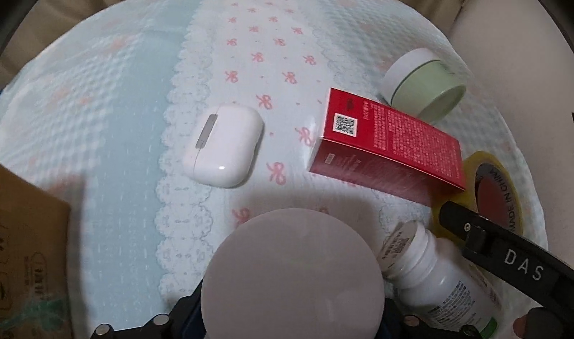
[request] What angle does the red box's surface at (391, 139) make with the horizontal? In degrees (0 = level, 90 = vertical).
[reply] 2 deg.
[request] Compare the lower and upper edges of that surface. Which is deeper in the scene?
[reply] Upper.
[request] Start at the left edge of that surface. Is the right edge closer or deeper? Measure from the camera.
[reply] Deeper.
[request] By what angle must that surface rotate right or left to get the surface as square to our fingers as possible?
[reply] Turn it left by 5 deg.
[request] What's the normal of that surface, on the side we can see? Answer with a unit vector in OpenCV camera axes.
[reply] x=0.10, y=-0.44, z=-0.89
